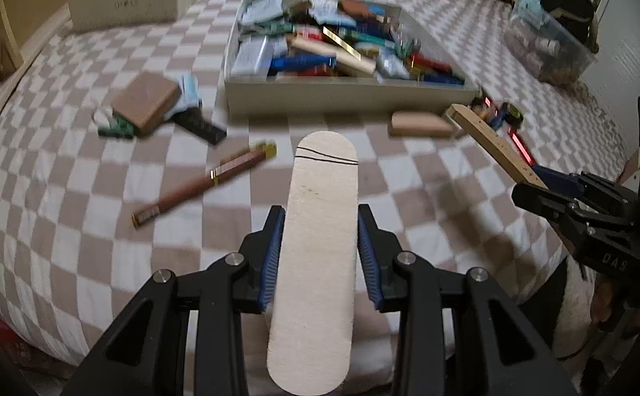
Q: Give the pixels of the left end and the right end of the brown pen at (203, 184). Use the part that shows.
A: (131, 223) and (276, 145)
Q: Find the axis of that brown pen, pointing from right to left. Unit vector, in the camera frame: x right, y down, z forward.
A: x=-0.73, y=0.52, z=-0.46
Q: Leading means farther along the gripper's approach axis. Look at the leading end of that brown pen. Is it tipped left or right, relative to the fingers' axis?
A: Right
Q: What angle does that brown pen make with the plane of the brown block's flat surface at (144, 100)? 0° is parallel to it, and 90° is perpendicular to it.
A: 10 degrees
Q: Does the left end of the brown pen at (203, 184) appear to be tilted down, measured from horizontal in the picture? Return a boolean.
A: True
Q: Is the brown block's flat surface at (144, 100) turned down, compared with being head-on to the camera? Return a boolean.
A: False
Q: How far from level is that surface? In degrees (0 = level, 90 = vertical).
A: 5 degrees
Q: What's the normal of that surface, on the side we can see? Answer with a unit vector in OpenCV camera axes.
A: x=0.11, y=-0.33, z=-0.94
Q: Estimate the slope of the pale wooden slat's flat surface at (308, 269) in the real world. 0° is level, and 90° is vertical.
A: 7 degrees
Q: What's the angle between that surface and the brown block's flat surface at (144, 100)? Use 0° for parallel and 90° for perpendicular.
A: 9 degrees
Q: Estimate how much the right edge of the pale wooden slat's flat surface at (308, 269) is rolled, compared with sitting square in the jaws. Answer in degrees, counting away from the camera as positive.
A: 2
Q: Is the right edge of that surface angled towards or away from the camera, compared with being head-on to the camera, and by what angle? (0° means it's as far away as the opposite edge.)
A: Away by 1 degree
